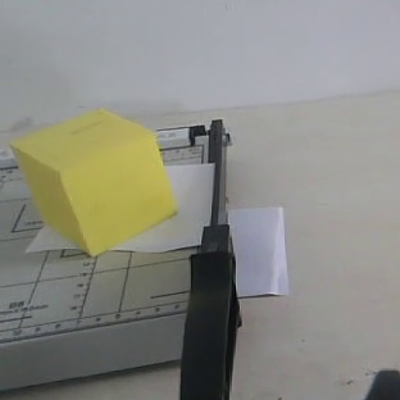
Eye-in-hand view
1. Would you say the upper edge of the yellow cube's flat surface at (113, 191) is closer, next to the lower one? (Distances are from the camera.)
yes
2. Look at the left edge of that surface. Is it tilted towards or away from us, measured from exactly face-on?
towards
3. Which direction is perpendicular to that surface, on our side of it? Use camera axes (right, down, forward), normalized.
x=0.62, y=0.27, z=-0.73
